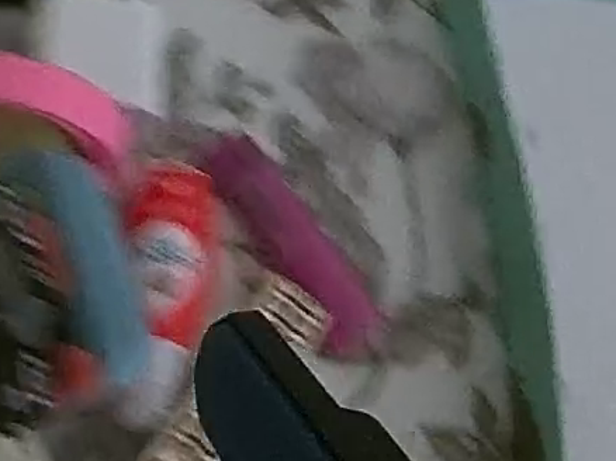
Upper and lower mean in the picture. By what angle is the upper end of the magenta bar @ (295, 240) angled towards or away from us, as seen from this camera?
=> 3° away from us
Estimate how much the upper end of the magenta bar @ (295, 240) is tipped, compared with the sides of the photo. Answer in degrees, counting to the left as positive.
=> 38
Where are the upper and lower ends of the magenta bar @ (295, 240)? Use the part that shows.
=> (214, 139) and (372, 343)
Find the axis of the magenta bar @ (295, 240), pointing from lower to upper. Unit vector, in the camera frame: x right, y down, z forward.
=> [-0.64, -0.77, 0.05]
